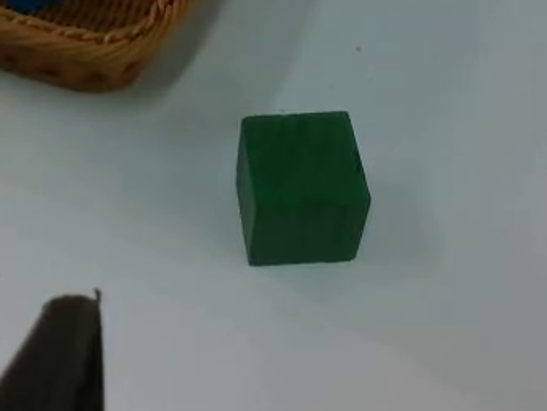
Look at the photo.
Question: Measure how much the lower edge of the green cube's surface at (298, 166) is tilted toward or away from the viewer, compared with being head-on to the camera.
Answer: 36° toward the viewer

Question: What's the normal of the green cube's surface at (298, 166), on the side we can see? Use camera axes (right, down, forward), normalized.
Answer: [0.07, -0.56, -0.83]

